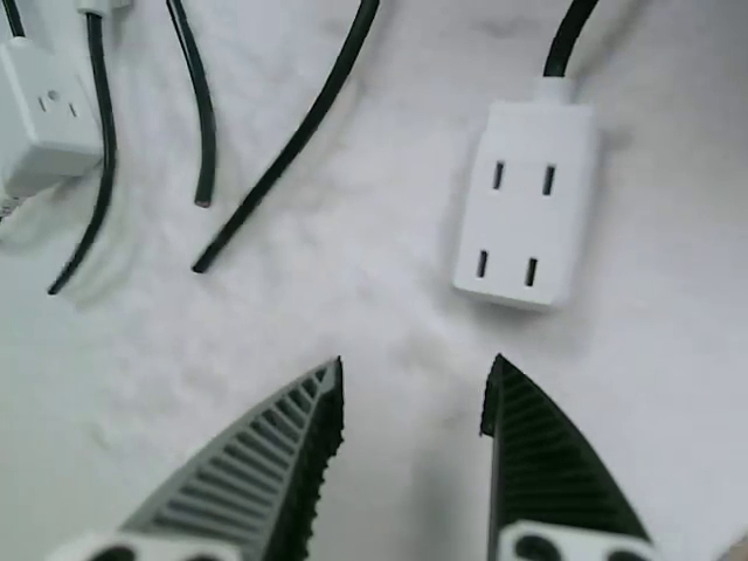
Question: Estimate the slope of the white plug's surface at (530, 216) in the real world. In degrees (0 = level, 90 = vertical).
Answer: 4°

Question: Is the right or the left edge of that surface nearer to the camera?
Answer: right

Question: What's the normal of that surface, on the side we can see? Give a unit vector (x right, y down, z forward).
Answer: (-0.50, -0.01, -0.87)

